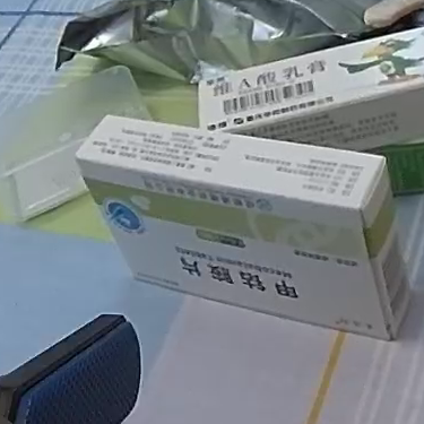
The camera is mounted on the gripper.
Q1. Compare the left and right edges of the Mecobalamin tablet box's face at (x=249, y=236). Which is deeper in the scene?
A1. Left.

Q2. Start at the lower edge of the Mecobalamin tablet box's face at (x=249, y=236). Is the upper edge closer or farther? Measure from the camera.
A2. Closer.

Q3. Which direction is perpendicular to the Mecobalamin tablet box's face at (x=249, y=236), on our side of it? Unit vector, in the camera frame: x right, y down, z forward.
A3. [-0.47, 0.69, -0.55]

